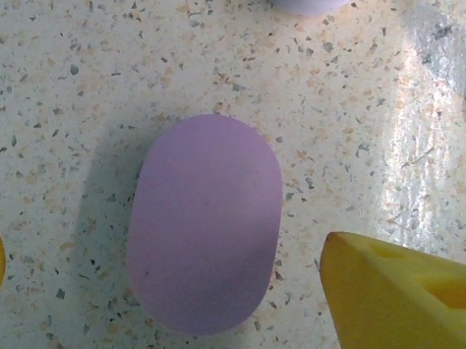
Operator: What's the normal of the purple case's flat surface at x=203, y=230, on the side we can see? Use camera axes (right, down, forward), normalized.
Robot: x=0.19, y=0.01, z=-0.98
